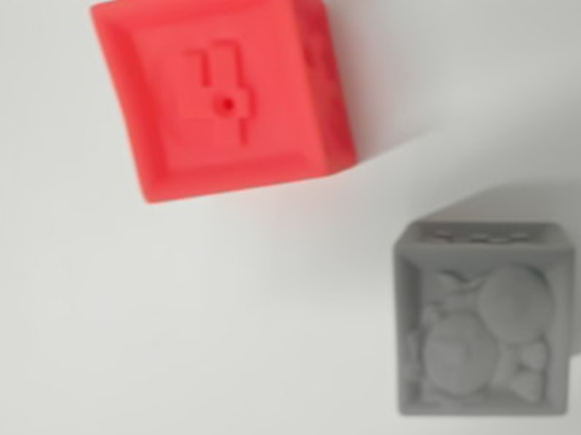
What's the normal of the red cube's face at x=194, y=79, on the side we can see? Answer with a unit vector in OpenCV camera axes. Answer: x=-0.28, y=0.08, z=-0.96
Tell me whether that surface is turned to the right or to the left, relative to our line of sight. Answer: left
